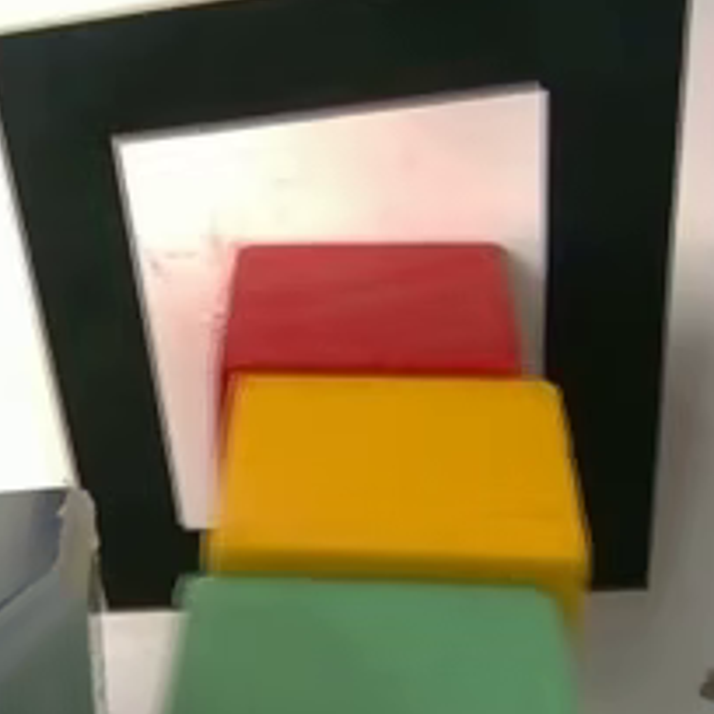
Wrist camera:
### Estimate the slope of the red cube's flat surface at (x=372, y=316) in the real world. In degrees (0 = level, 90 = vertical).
90 degrees

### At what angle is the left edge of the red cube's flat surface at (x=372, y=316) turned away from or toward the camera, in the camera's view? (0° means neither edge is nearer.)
toward the camera by 2 degrees

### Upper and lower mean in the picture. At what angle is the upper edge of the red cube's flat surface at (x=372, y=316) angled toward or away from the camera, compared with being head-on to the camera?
away from the camera by 64 degrees

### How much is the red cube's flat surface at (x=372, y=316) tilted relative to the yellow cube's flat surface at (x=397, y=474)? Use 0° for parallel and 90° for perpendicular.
3 degrees

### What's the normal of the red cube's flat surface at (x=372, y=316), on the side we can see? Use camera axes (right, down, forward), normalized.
[0.01, -0.89, -0.46]

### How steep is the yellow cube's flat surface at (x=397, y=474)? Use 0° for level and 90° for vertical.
87 degrees

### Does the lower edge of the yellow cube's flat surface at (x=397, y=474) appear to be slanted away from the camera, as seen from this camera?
no

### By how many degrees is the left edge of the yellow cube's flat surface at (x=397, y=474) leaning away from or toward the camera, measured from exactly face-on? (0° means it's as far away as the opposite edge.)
toward the camera by 4 degrees

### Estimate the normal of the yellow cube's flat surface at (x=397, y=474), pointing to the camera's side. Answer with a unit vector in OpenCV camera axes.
[0.01, -0.87, -0.50]

